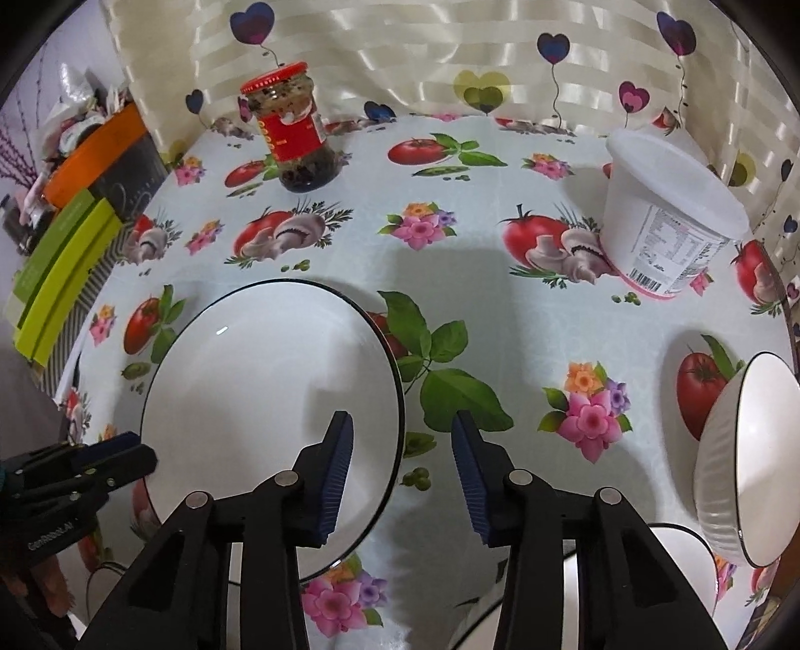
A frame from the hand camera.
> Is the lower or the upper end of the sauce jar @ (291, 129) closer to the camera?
Upper
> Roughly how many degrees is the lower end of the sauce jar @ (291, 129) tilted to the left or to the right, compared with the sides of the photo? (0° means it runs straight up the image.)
Right by 22 deg
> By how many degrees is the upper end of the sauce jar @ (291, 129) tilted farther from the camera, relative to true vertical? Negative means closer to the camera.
1
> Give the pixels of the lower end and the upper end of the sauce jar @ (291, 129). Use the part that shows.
(316, 188) and (268, 71)
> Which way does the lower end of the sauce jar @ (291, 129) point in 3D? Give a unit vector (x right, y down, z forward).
[0.16, 0.52, 0.84]
